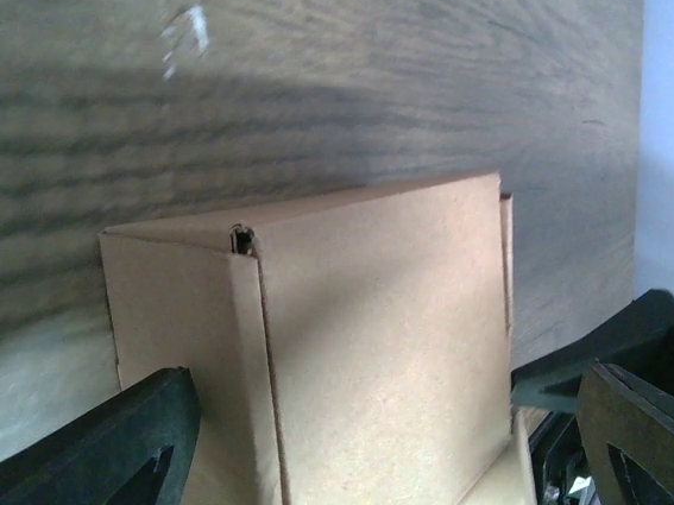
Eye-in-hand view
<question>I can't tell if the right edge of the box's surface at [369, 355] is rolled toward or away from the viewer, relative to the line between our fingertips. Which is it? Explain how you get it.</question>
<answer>Normal (right, down, forward): [0.70, 0.08, -0.71]
Line between the fingertips: [0.99, -0.01, -0.11]
Result: away from the viewer</answer>
